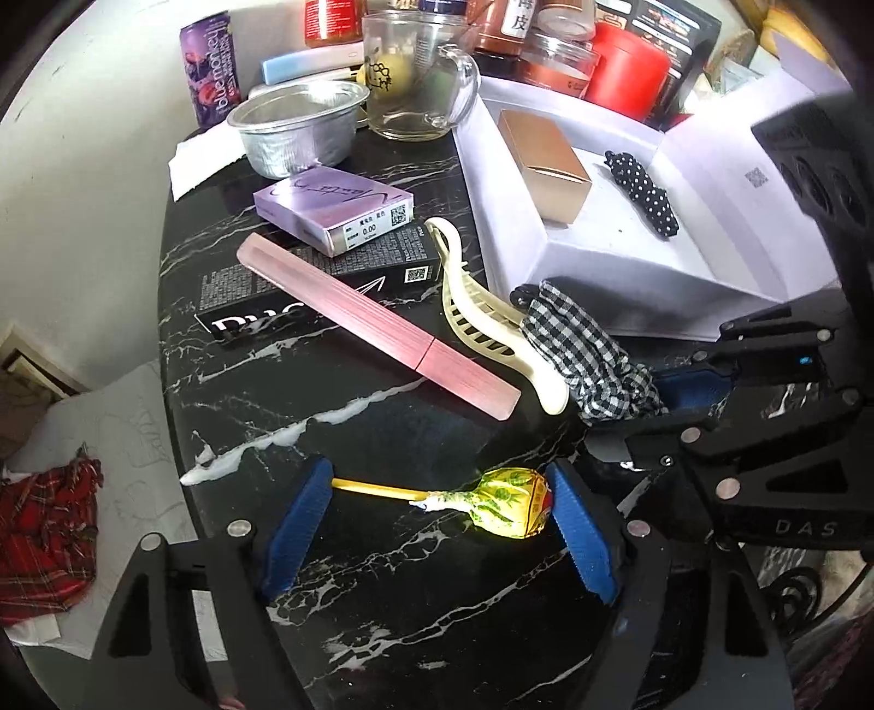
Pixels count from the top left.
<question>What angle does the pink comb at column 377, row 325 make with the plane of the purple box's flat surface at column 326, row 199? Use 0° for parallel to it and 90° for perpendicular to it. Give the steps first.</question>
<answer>Ends: right column 513, row 409; left column 242, row 243
Axis, left to right (right, down, forward): [0.85, 0.53, 0.04]
Other normal: [0.04, -0.63, -0.77]
Result: 19 degrees.</answer>
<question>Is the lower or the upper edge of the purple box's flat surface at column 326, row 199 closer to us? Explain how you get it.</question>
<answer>Normal (right, down, forward): [0.04, -0.63, -0.77]
Result: The lower edge.</answer>
